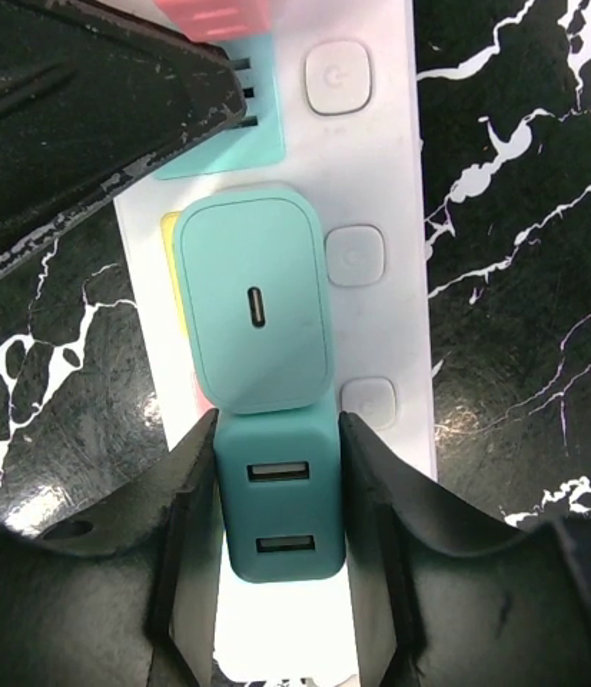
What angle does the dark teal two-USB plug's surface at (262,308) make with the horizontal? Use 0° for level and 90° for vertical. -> 5 degrees
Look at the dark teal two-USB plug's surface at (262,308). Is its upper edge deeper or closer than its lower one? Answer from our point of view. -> closer
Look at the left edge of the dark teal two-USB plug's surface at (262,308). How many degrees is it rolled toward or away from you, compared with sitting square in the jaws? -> away by 3 degrees
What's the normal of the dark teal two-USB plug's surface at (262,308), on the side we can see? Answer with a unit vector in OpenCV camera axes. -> (-0.04, 0.24, -0.97)
